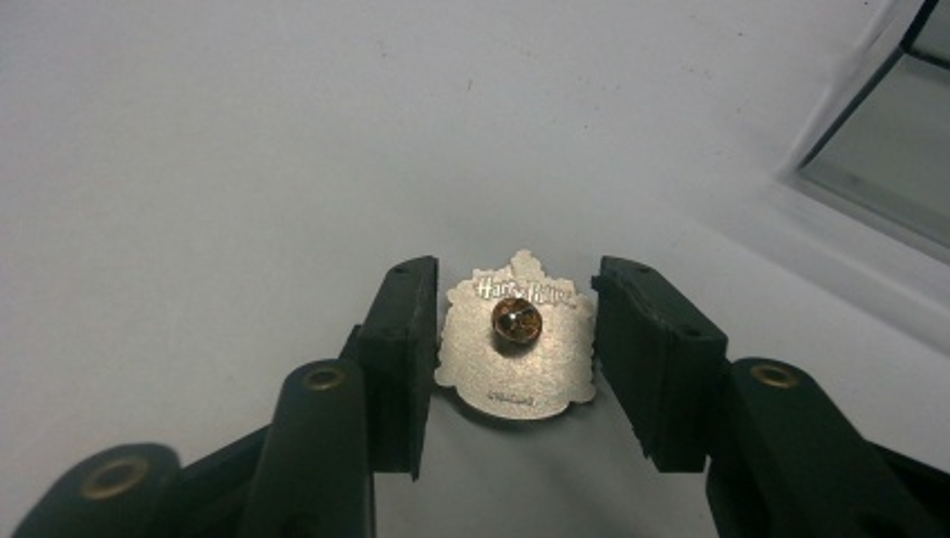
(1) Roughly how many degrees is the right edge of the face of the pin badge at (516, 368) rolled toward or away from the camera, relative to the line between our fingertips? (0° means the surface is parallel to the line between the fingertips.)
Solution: toward the camera by 1 degree
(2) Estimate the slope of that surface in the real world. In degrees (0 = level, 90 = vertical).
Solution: 1 degree
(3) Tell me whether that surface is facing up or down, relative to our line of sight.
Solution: up
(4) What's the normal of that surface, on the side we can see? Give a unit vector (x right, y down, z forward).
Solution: x=-0.01, y=-0.48, z=-0.88
